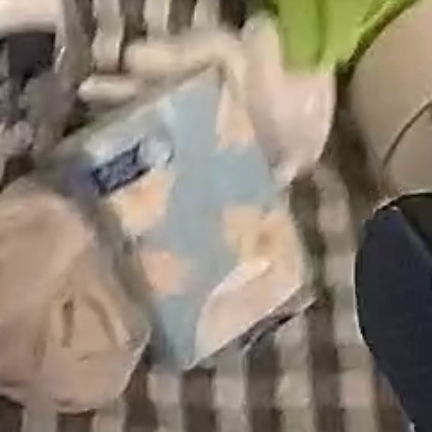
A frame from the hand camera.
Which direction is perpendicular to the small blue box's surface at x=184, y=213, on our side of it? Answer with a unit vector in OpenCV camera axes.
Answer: x=0.49, y=-0.02, z=-0.87
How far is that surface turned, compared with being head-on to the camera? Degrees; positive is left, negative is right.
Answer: -28
